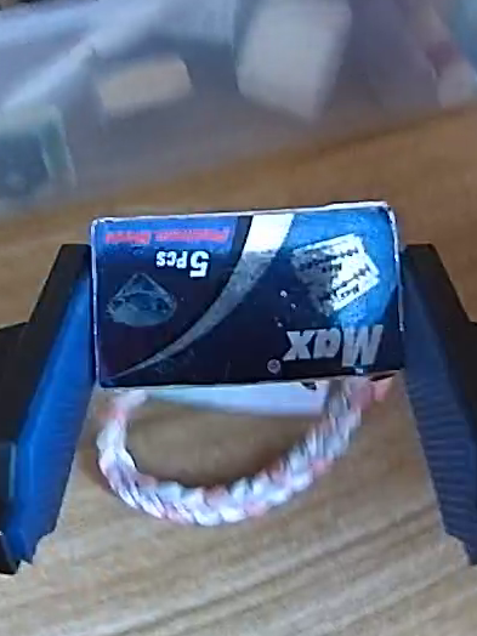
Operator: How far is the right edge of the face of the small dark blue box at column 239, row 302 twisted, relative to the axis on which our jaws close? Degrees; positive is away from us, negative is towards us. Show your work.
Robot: Normal (right, down, forward): x=0.04, y=0.05, z=-1.00
Line between the fingertips: x=1.00, y=0.00, z=0.00
Result: 2
